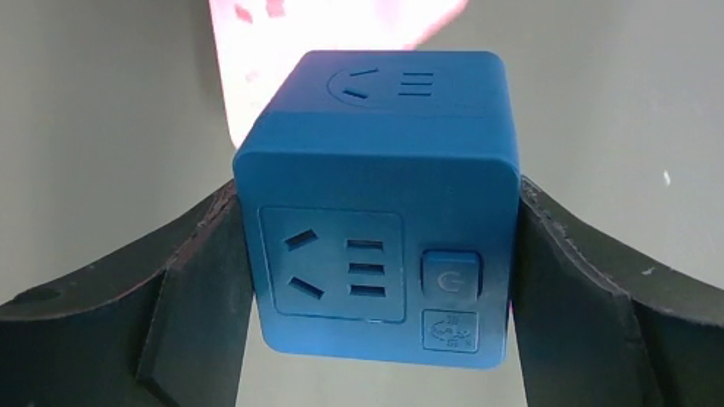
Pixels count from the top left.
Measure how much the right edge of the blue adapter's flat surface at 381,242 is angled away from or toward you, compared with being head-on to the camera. Toward by 9 degrees.
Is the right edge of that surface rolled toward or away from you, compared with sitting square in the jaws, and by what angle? Toward by 6 degrees.
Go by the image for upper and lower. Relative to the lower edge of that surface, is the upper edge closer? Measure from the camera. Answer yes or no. Yes.
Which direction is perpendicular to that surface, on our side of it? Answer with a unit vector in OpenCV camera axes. (-0.15, 0.53, -0.84)
